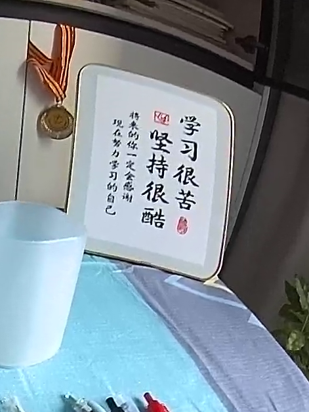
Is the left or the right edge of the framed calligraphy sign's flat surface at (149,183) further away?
the right edge

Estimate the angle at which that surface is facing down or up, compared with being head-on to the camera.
11 deg up

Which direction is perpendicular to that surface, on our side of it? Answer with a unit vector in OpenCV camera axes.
(0.31, -0.12, -0.94)

